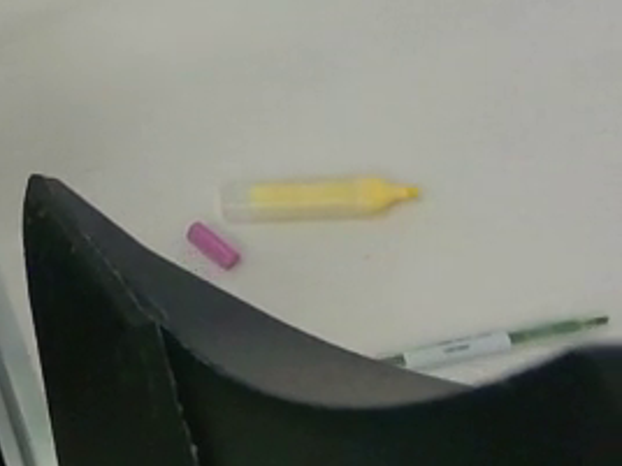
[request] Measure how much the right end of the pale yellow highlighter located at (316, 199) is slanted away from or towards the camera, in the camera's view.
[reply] 1° towards the camera.
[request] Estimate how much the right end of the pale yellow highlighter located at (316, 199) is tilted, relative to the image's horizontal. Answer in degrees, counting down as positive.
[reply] -3
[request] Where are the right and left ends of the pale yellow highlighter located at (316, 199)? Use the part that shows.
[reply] (419, 193) and (221, 205)
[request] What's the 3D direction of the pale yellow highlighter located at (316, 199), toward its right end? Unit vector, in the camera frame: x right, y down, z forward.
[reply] [1.00, -0.08, -0.03]
